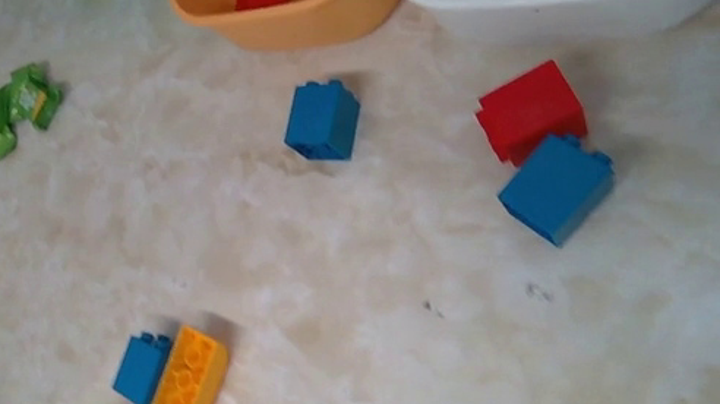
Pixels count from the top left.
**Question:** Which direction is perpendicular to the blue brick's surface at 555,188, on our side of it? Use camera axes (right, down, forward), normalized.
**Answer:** (-0.40, -0.27, -0.88)

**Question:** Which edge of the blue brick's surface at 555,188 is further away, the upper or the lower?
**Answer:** upper

